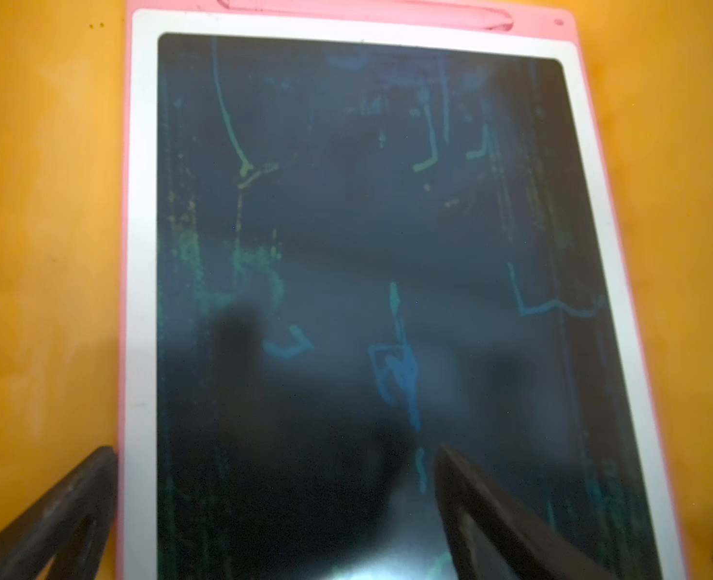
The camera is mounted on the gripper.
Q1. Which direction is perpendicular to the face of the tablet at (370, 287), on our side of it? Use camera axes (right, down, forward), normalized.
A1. (0.37, -0.14, -0.92)

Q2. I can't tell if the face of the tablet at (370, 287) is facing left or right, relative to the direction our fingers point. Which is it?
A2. Right.

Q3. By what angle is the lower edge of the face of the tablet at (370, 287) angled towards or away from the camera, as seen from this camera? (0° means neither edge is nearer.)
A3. Towards by 9°.

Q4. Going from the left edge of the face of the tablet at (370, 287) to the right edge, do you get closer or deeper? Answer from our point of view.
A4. Deeper.

